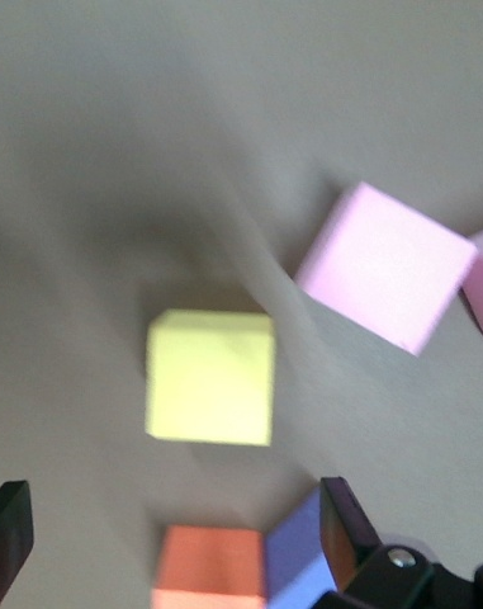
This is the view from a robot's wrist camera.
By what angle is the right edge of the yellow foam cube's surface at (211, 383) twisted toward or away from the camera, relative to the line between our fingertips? 6° toward
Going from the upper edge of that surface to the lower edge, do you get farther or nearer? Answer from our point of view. Farther
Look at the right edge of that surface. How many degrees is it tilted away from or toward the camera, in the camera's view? 5° toward
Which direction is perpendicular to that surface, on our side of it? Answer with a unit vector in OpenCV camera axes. [-0.03, 0.11, -0.99]
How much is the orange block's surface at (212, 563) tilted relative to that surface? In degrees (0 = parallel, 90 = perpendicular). 86°
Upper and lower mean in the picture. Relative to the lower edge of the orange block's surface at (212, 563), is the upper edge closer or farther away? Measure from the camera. Farther away
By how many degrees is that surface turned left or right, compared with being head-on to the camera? 3° right
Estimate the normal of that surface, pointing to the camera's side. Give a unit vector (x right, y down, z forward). [0.04, -0.98, -0.17]
